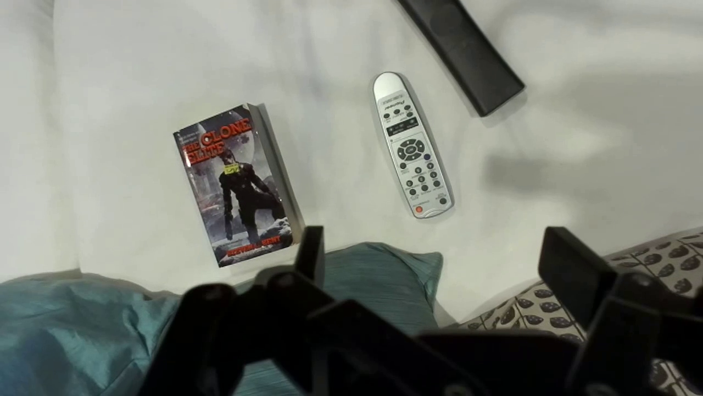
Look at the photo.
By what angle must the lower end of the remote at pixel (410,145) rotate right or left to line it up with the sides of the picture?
Turn it 19° left
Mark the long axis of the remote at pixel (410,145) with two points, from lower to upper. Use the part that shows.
(434,216) and (385,72)
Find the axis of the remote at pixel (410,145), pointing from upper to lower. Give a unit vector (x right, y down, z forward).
x=0.33, y=0.94, z=0.08
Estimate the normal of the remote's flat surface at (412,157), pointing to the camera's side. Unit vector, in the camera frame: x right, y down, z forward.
x=-0.22, y=0.15, z=-0.96
